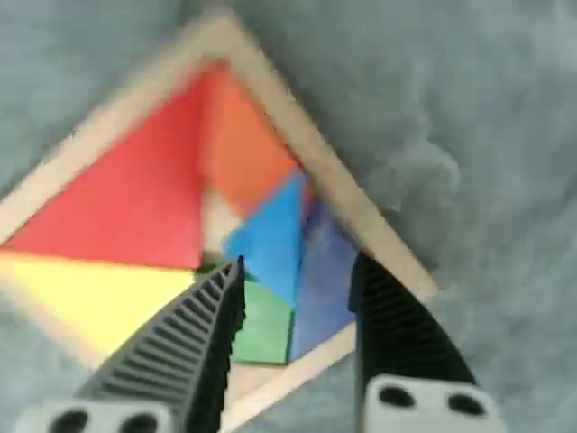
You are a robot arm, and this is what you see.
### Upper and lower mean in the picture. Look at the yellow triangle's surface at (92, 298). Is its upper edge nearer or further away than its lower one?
nearer

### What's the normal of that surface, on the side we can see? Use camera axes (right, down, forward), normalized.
[-0.03, 0.34, -0.94]

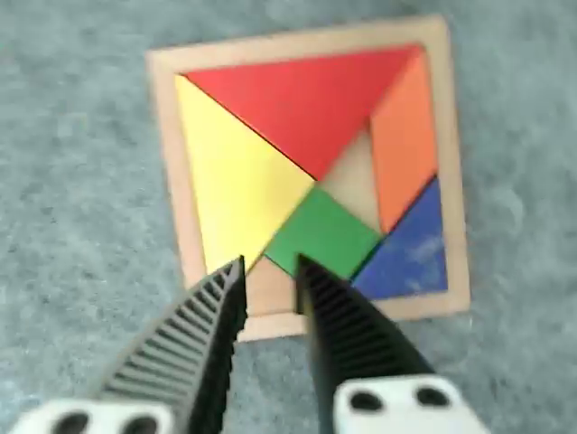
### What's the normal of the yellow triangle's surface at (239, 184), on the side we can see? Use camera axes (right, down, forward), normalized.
[0.04, 0.09, -1.00]

